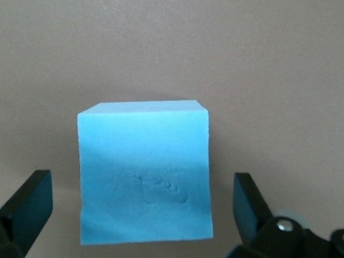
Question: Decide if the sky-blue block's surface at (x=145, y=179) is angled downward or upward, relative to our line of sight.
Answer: Downward.

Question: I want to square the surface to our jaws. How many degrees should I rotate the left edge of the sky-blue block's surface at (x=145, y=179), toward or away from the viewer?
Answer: Turn it 1° away from the viewer.

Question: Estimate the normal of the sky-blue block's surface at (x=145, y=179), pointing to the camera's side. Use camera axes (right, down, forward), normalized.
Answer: x=0.04, y=0.12, z=-0.99

